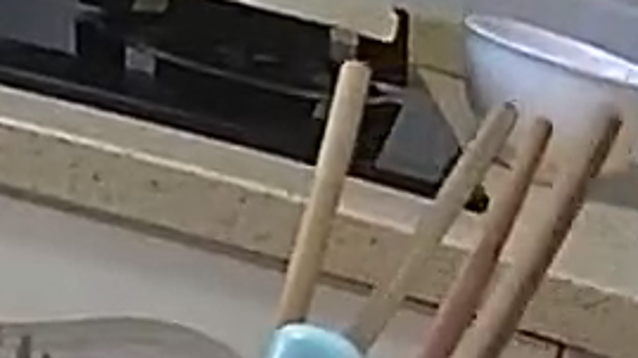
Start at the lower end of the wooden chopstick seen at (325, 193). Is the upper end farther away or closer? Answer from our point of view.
farther away
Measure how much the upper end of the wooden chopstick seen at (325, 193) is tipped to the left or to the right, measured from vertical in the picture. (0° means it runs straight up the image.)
15 degrees to the right
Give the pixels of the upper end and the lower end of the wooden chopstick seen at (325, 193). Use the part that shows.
(359, 55) and (287, 330)
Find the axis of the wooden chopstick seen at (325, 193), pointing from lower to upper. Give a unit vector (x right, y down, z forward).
[0.26, -0.92, 0.30]
